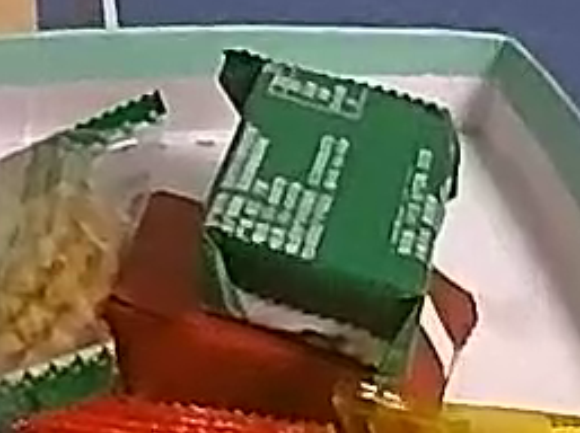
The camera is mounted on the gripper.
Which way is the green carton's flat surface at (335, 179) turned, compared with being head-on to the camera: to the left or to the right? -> to the right
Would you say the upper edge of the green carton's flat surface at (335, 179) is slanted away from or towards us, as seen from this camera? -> away from us
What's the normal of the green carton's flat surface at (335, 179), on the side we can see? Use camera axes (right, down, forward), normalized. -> [0.21, -0.80, -0.56]
